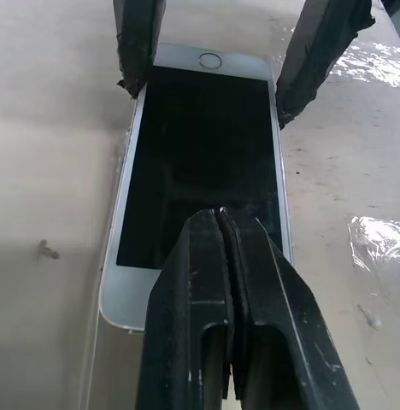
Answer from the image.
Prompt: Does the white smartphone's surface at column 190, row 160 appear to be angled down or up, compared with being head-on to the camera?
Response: Up

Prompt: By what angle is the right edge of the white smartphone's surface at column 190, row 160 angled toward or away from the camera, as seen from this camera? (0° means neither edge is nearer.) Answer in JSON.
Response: {"direction": "away", "degrees": 9}

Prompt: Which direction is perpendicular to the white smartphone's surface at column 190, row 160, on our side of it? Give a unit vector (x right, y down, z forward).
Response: x=0.16, y=-0.44, z=-0.89

